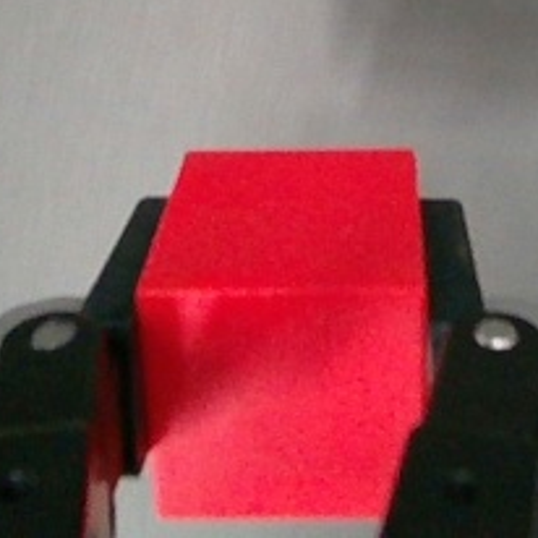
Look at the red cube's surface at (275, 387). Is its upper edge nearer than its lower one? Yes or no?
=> Yes
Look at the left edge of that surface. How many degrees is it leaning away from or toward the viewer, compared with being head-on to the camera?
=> 5° away from the viewer
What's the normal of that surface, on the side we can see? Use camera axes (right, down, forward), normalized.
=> x=-0.08, y=0.50, z=-0.86
